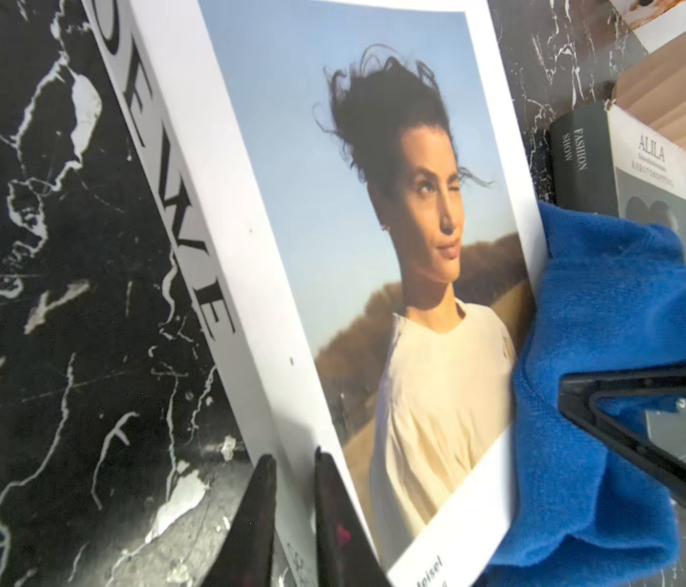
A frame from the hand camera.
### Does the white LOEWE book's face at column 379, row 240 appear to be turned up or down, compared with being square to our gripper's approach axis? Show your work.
Normal (right, down, forward): x=0.62, y=-0.05, z=-0.78
Fingers: x=-0.12, y=-0.47, z=0.88
Result: up

